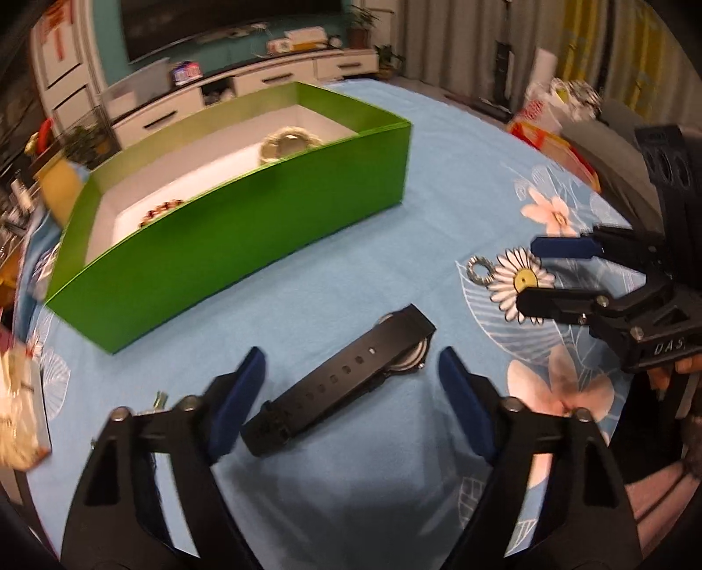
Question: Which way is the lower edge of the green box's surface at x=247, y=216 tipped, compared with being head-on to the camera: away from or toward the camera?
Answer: Away from the camera.

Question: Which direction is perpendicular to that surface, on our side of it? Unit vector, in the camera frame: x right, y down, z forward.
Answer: x=0.55, y=0.69, z=-0.47

